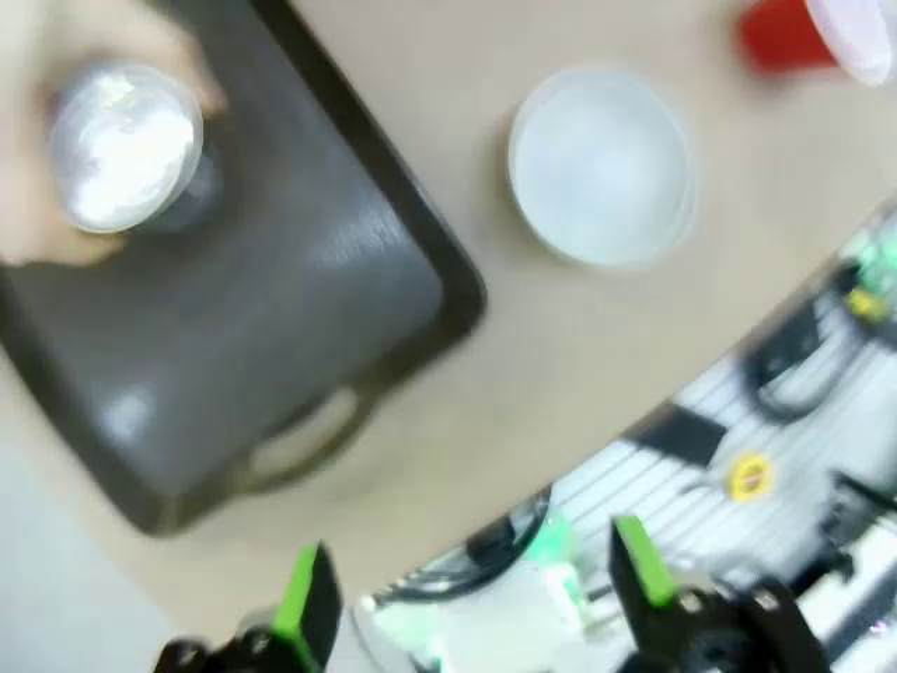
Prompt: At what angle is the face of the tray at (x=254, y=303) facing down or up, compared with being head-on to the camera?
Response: 8° down.

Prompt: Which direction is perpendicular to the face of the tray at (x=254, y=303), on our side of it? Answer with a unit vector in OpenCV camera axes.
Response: (0.15, 0.19, -0.97)

